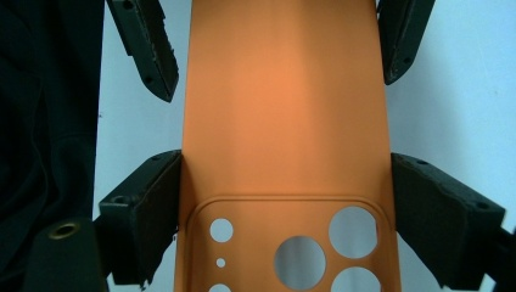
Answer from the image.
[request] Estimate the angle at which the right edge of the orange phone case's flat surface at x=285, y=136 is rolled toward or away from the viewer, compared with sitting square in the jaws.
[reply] toward by 1 deg
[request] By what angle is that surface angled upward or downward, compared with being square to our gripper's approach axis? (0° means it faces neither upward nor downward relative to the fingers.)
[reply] up by 31 deg
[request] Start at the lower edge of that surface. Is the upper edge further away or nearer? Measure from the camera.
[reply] further away
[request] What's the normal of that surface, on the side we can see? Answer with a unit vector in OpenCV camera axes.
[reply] (-0.01, -0.22, -0.98)
